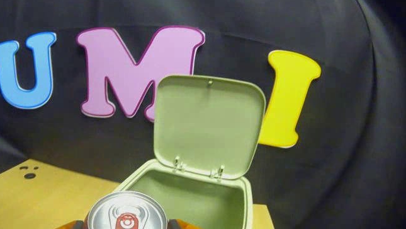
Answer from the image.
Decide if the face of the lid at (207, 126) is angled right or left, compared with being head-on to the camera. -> left
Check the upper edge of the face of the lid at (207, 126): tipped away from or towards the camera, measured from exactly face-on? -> towards
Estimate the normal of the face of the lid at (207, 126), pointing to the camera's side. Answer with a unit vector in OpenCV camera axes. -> [-0.20, 0.24, -0.95]
